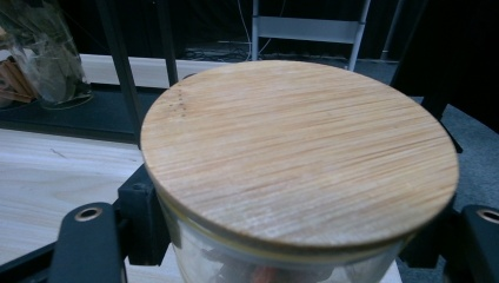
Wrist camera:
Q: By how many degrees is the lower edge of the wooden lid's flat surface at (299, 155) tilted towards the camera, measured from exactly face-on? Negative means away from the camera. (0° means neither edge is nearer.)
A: 45
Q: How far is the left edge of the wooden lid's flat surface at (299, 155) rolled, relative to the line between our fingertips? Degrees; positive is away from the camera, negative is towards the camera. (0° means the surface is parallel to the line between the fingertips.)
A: -2
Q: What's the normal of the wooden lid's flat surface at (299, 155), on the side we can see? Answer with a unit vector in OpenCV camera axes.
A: [0.04, -0.74, -0.67]
